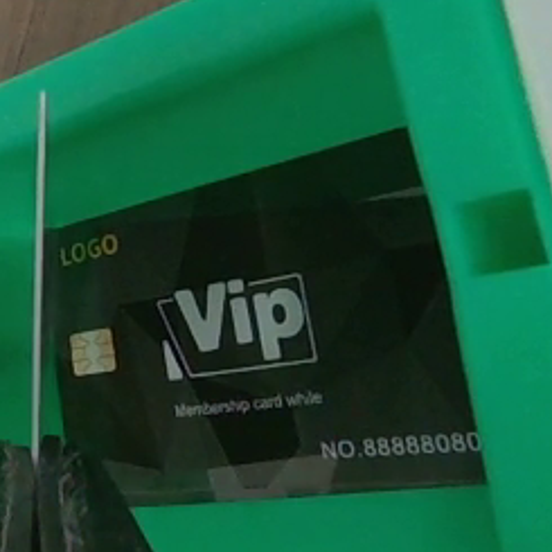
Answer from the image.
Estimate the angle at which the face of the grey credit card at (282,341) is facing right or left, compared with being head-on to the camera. Left by 27°
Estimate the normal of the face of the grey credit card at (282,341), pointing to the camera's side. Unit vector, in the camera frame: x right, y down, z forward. x=-0.46, y=0.04, z=-0.89
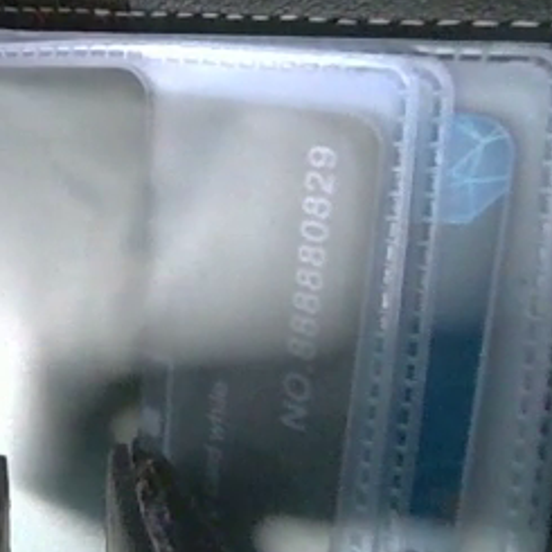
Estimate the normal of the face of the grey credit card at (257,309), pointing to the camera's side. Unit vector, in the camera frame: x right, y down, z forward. x=-0.48, y=0.20, z=-0.85
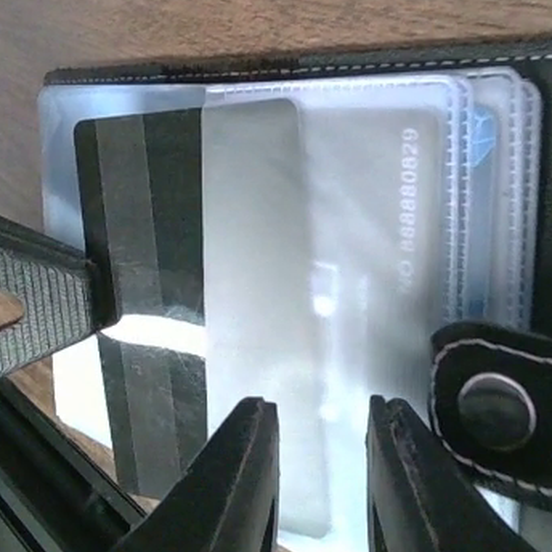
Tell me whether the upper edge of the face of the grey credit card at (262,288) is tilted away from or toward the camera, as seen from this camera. Toward the camera
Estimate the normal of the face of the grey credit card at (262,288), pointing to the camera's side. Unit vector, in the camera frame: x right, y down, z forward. x=-0.53, y=0.22, z=-0.82
